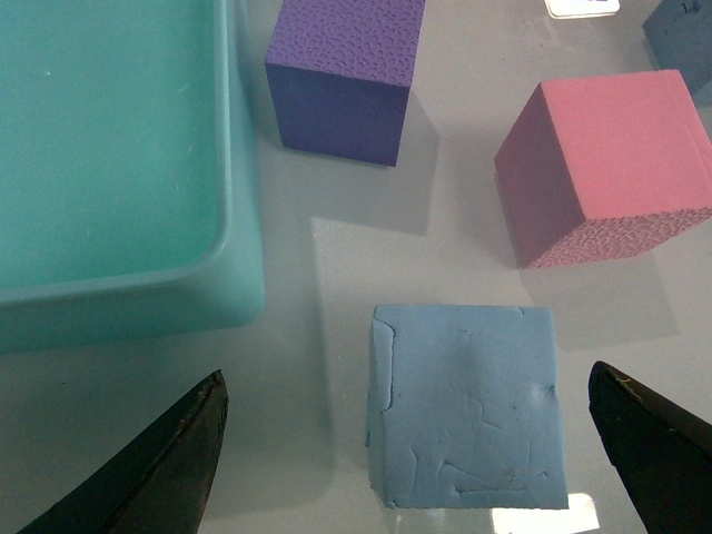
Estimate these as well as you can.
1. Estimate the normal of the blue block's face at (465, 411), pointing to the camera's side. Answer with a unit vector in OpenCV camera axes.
(0.03, -0.32, -0.95)
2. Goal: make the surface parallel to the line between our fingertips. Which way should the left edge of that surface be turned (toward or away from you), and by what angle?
0°.
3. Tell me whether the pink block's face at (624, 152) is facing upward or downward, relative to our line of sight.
Up.
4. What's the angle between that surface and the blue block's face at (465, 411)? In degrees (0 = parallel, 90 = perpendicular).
2°.
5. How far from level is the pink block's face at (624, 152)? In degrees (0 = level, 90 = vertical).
2°.
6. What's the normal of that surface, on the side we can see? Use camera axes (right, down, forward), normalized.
(0.00, -0.31, -0.95)
